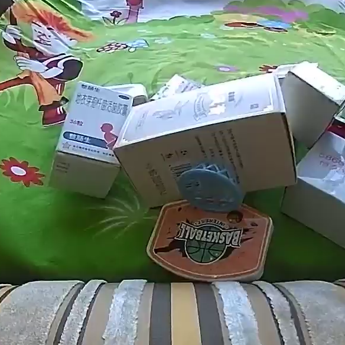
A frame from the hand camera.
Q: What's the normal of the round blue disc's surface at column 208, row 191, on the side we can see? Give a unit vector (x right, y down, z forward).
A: [-0.31, 0.69, -0.65]
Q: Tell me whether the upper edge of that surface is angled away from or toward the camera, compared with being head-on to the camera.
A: Toward.
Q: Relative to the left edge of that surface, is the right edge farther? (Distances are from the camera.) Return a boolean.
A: False
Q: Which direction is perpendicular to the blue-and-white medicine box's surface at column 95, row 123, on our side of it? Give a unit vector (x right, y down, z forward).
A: [0.39, -0.55, -0.73]
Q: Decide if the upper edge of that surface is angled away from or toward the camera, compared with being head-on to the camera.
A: Away.
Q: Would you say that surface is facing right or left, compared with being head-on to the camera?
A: Right.
